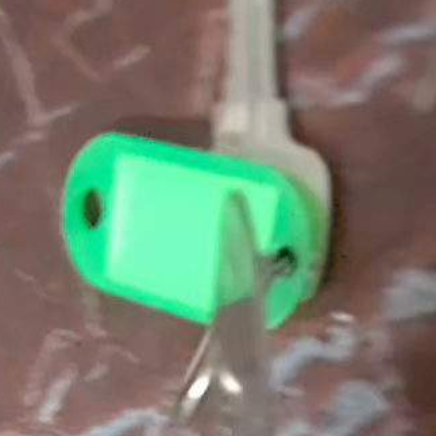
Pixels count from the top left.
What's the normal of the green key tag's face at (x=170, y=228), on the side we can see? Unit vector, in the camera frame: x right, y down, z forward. [-0.52, -0.04, -0.85]
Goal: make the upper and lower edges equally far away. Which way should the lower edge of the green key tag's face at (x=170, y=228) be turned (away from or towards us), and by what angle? Turn it 2° away from us.
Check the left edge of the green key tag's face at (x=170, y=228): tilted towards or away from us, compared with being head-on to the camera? Away from us.
